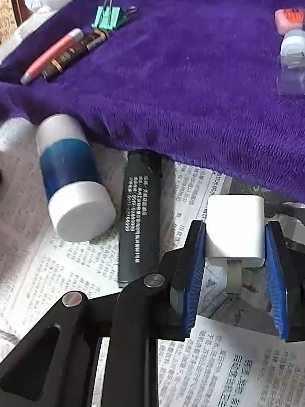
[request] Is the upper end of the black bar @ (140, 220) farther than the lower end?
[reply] Yes.
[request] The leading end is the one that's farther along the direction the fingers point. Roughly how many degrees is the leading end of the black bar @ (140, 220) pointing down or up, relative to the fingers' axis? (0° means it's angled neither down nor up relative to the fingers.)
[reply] Up by 44°.
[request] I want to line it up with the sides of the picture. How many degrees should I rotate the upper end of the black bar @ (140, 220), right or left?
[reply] Turn it left by 3°.
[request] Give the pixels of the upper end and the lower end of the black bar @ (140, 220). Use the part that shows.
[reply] (145, 151) and (139, 289)
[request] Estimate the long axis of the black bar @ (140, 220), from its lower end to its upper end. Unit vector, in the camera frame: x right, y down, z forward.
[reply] x=0.05, y=-0.92, z=0.39
